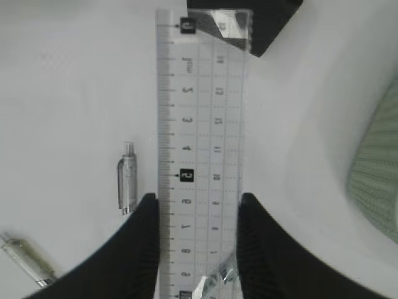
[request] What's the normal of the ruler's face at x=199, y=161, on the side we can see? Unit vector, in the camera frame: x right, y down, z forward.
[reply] [0.01, 0.24, -0.97]
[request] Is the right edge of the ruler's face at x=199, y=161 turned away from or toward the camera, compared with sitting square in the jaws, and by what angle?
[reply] toward by 1 degree
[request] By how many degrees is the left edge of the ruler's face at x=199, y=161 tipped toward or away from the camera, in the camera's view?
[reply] toward by 1 degree
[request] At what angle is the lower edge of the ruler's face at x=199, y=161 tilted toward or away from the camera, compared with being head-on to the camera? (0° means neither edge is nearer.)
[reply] away by 16 degrees
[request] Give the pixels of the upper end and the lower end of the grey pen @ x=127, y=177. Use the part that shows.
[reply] x=128, y=142 and x=127, y=214
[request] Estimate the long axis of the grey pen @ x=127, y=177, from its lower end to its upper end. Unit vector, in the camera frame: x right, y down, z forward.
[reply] [0.00, -1.00, -0.03]
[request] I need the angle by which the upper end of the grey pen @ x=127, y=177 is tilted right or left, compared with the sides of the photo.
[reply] 0 degrees
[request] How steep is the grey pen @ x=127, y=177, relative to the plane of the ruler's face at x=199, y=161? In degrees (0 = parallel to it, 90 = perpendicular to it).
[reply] 12 degrees
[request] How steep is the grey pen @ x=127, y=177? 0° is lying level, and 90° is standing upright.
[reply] 2 degrees
